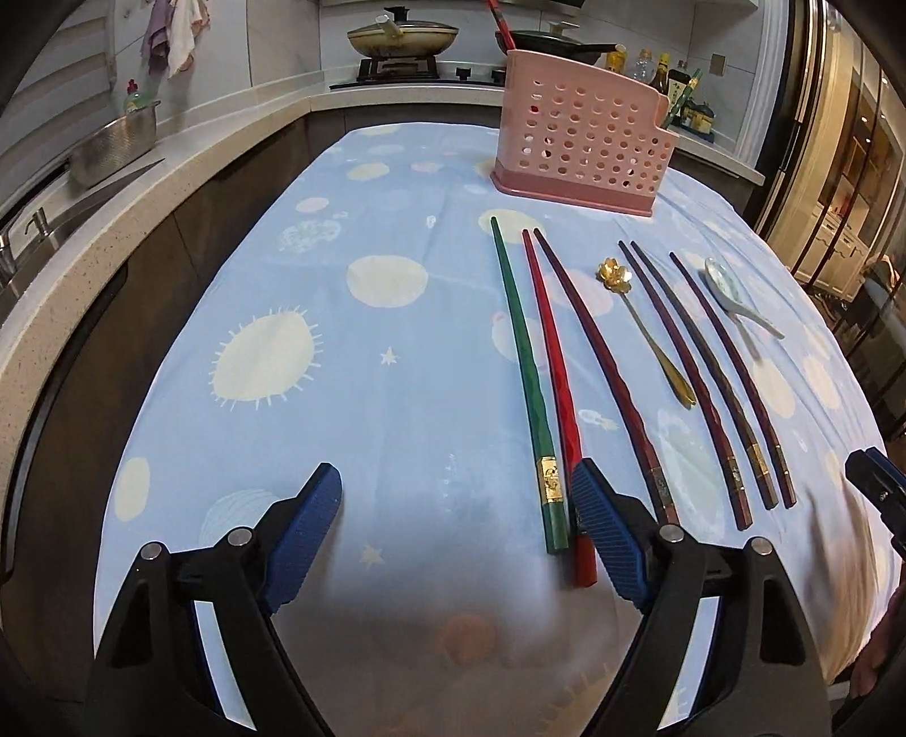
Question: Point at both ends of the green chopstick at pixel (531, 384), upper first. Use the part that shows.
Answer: (492, 217) and (558, 553)

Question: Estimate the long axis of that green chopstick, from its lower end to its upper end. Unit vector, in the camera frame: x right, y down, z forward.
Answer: (-0.03, -0.78, 0.62)

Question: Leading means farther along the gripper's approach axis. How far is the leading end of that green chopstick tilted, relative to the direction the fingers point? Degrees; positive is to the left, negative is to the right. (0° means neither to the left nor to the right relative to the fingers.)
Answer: 2

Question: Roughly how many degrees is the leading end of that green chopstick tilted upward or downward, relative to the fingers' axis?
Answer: 36 degrees upward

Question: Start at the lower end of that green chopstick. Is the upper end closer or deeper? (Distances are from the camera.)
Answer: Deeper

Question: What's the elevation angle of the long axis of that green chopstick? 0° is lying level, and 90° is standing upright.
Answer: 1 degree

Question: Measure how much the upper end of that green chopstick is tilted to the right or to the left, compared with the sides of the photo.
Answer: 11 degrees to the left

